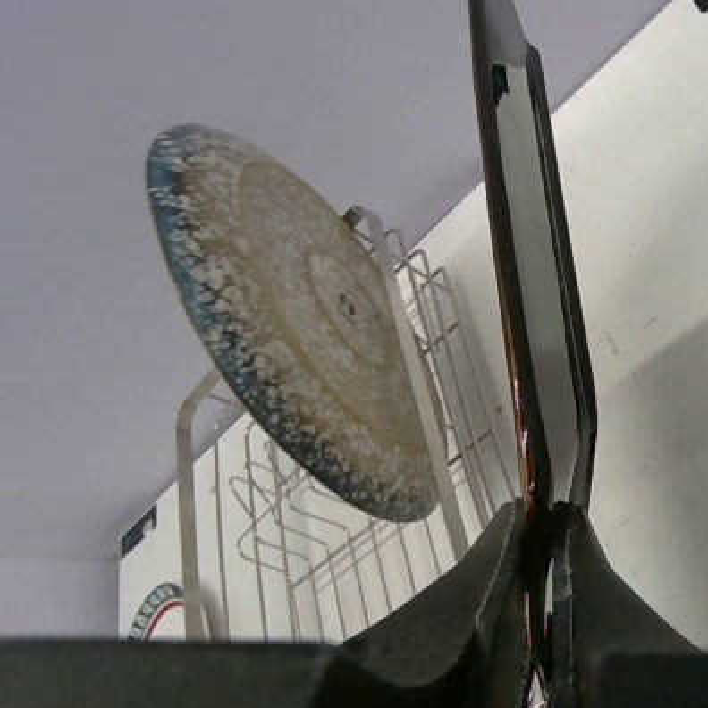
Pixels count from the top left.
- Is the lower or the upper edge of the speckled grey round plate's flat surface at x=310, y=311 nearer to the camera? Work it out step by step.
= Normal (right, down, forward): x=0.81, y=-0.46, z=-0.37
Result: Lower
